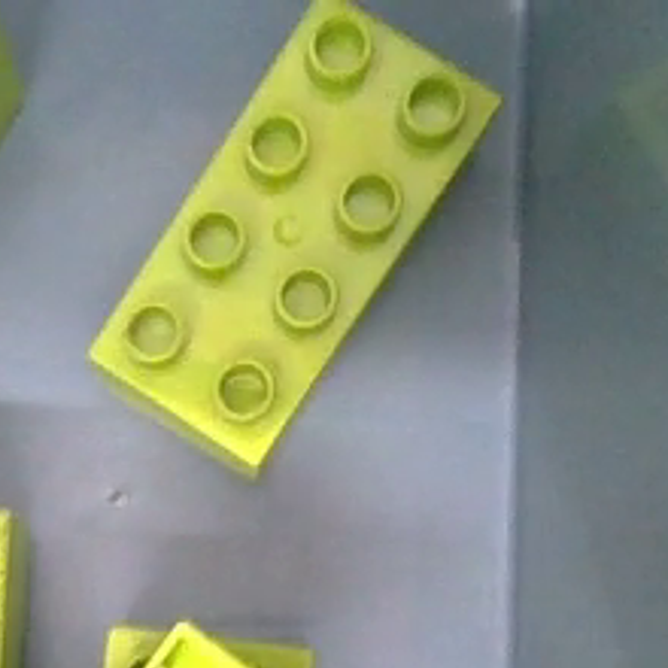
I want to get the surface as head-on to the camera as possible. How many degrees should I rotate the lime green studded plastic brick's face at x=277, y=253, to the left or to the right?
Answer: turn it to the left by 1°
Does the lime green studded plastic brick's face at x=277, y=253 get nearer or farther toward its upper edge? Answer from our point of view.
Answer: farther
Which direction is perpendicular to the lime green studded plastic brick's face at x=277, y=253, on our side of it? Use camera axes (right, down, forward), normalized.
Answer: x=0.07, y=-0.24, z=-0.97
